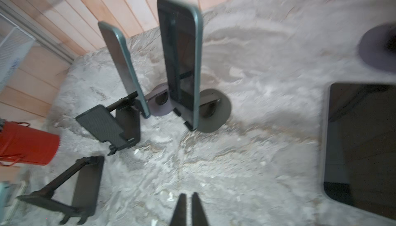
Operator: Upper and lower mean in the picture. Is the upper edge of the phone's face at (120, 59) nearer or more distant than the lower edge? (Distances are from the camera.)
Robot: nearer
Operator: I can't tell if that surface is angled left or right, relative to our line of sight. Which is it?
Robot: left
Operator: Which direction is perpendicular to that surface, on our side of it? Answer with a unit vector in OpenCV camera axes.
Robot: (-0.69, 0.50, -0.52)
